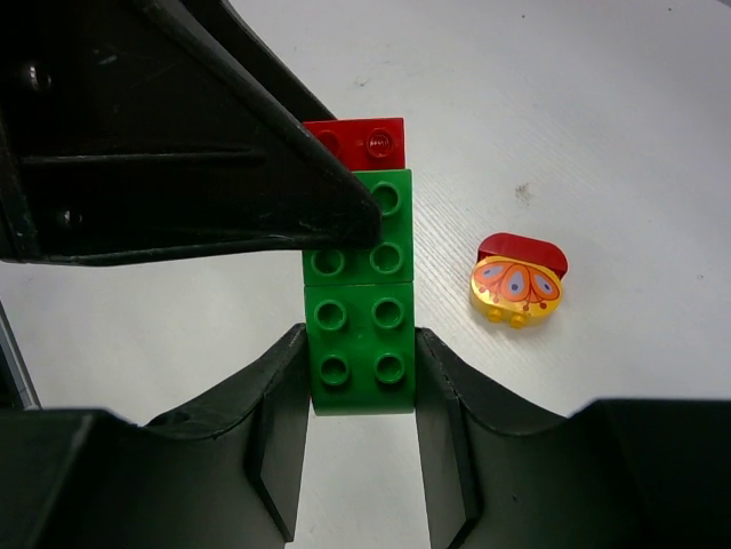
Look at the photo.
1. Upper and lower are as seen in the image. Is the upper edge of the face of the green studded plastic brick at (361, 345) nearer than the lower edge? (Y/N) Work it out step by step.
Normal (right, down, forward): x=-0.02, y=0.16, z=-0.99
Result: Y
